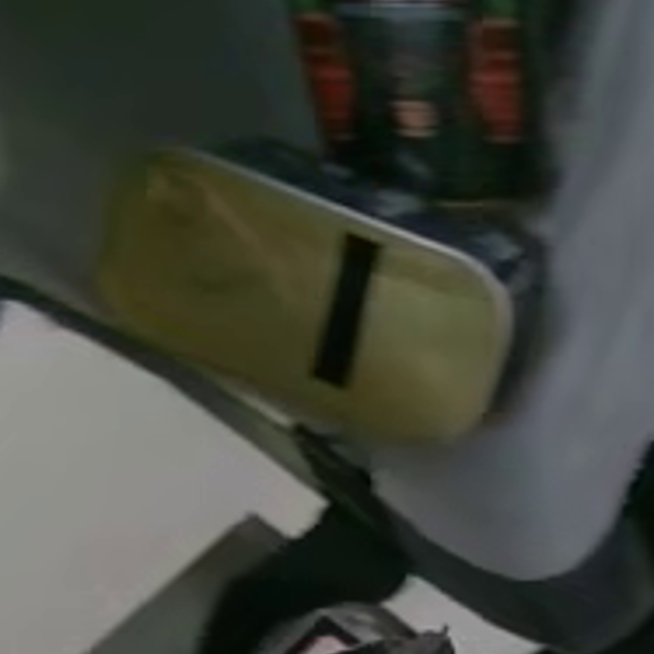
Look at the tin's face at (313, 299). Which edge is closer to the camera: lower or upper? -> Upper
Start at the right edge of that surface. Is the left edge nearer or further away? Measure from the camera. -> Further away
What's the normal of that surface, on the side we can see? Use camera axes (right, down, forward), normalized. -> (-0.42, 0.23, -0.88)
